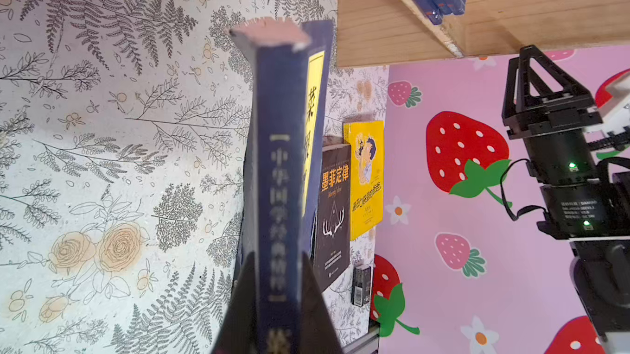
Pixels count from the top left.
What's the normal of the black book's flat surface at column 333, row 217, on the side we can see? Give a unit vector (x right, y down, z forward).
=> x=0.89, y=0.13, z=-0.45
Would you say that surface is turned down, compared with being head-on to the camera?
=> Yes.
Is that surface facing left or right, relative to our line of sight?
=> Right.
